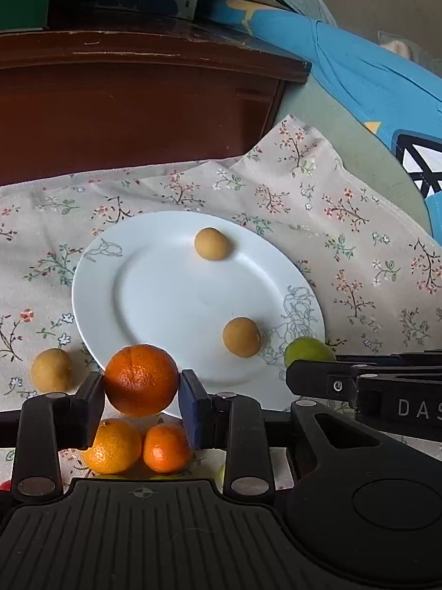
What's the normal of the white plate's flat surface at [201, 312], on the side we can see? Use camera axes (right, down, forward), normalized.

[0.32, -0.63, -0.71]

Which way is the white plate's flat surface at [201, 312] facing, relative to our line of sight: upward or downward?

Up.

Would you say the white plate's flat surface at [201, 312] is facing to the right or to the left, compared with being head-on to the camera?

Right.

